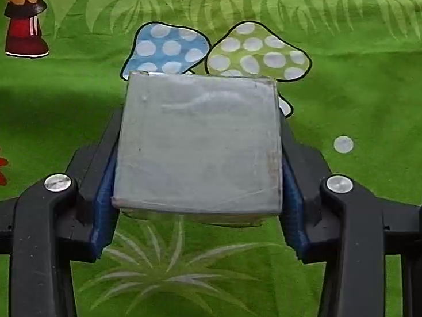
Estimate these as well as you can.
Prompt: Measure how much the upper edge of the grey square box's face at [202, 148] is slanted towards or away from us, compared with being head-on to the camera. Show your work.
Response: Normal (right, down, forward): [0.07, -0.28, -0.96]
Result: 18 degrees away from us

